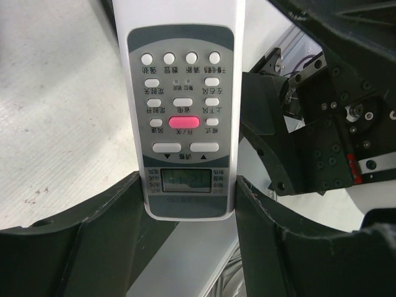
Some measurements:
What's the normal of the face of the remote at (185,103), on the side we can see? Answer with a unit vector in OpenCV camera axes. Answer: [-0.04, 0.41, -0.91]
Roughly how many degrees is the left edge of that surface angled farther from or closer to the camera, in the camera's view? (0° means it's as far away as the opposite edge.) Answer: 5° farther
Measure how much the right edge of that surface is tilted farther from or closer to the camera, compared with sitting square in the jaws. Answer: 2° closer
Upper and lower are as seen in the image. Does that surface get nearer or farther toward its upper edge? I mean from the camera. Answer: nearer
